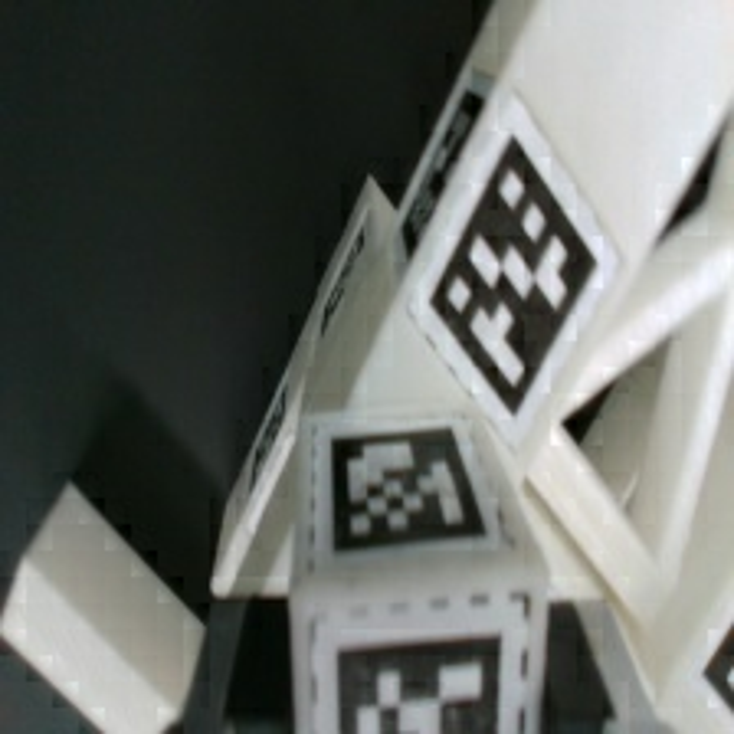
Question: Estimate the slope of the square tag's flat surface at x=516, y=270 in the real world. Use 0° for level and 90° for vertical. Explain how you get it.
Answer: Normal (right, down, forward): (0.02, 0.28, -0.96)
Up: (0.01, 0.34, -0.94)
Result: 4 degrees

